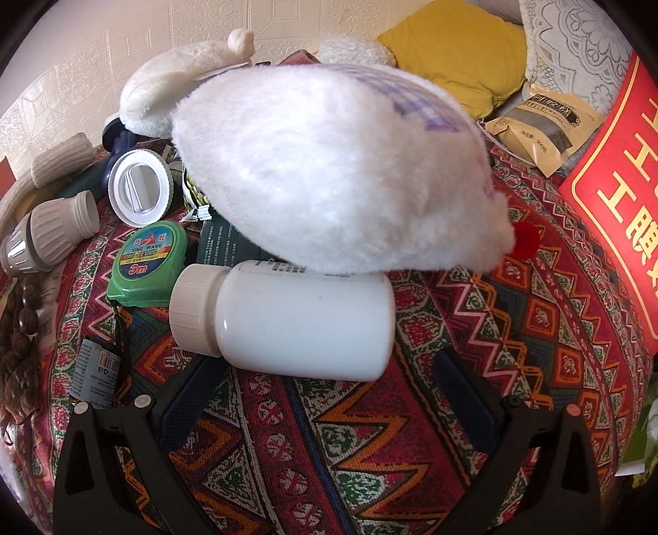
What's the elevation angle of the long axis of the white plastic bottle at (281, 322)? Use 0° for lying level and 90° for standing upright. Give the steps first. Ends: left (168, 305); right (394, 331)
Axis, right to left (right, down, forward): (-1.00, -0.08, 0.03)
Up: (0.03, -0.62, -0.78)
Result: 0°.
